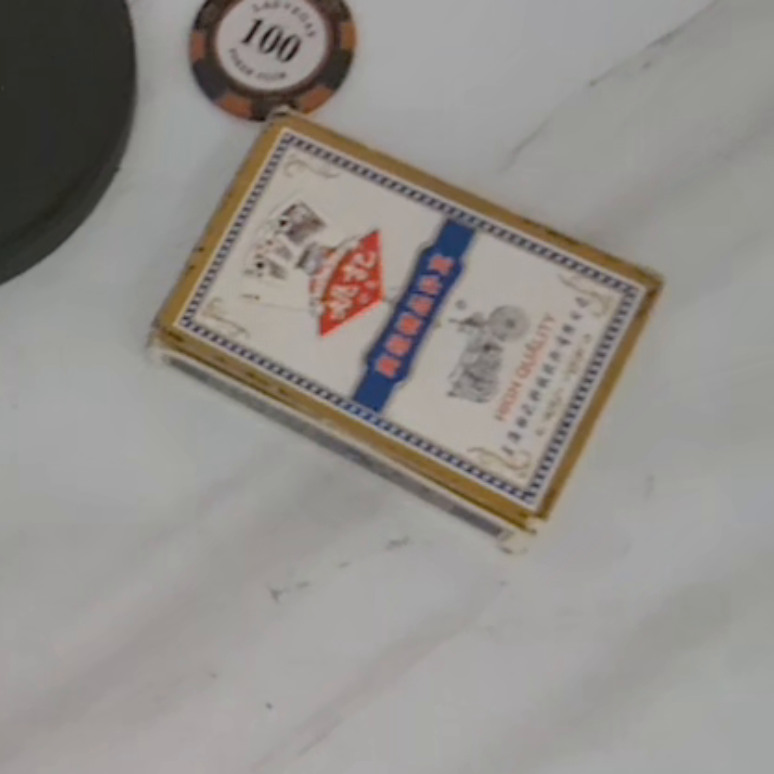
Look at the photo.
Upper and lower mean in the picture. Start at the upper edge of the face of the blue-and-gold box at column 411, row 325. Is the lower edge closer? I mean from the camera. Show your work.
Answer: Normal (right, down, forward): x=0.17, y=-0.33, z=-0.93
Result: Yes.
